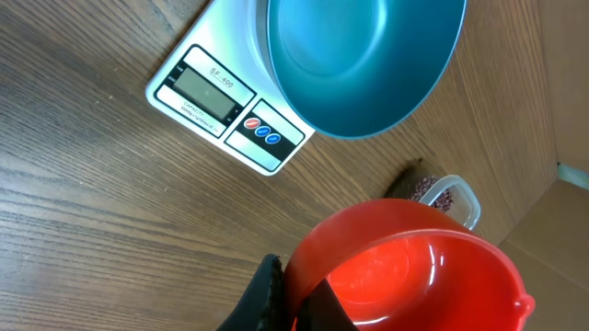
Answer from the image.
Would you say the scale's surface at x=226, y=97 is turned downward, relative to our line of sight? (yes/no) Yes.
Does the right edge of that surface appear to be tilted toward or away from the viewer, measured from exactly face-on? Away.
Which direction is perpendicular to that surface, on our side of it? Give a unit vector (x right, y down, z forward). [0.38, 0.51, -0.77]
